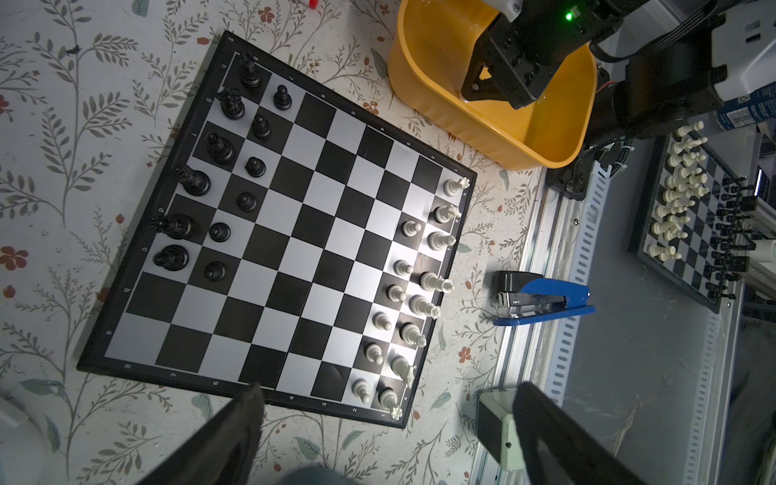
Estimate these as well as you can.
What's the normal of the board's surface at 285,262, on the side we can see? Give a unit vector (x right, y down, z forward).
(0.34, -0.02, -0.94)

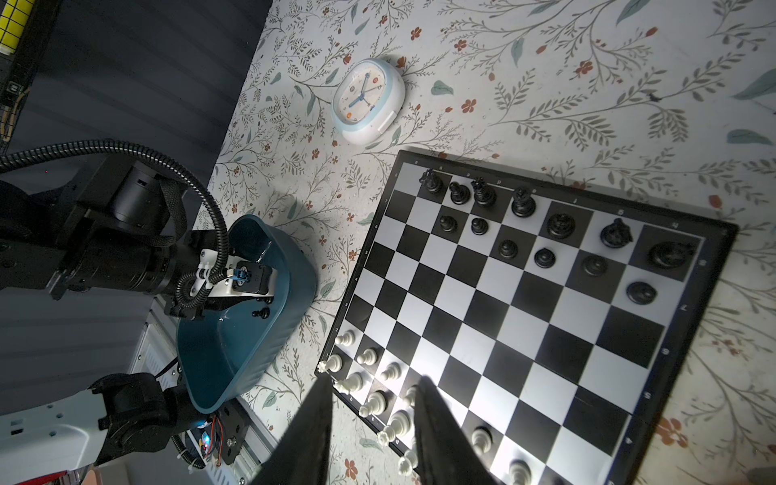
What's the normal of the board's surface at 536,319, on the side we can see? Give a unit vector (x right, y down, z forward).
(-0.46, -0.17, -0.87)

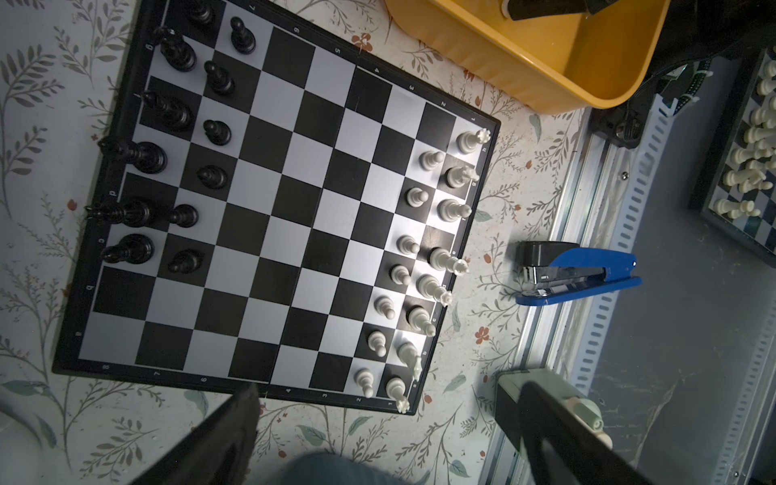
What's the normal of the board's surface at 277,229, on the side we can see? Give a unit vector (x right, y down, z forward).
(0.26, 0.12, -0.96)

